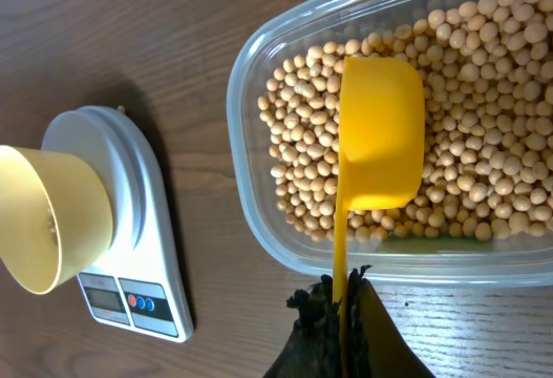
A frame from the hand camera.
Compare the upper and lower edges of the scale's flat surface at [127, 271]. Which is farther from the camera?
lower
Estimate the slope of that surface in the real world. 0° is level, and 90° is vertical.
8°
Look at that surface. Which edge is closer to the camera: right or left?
right
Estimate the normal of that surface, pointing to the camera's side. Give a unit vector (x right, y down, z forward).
(-0.57, 0.30, -0.77)
